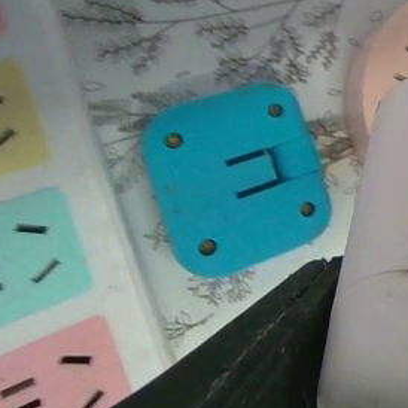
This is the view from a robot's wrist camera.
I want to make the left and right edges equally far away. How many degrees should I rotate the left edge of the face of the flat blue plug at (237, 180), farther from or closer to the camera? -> turn it farther from the camera by 6 deg
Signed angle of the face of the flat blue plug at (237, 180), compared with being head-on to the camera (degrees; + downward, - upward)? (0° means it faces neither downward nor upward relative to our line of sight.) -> -2
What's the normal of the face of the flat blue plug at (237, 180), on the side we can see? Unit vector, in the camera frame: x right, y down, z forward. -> [0.07, 0.00, -1.00]
